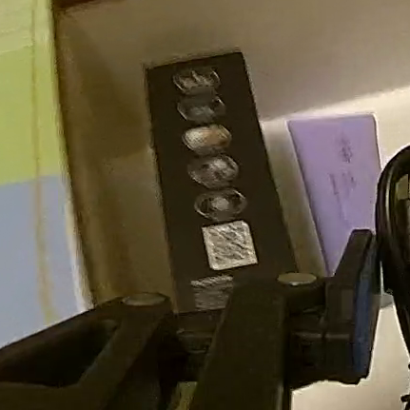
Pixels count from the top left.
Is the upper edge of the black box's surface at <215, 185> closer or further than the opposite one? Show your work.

Normal (right, down, forward): [-0.08, -0.52, -0.85]
Result: further

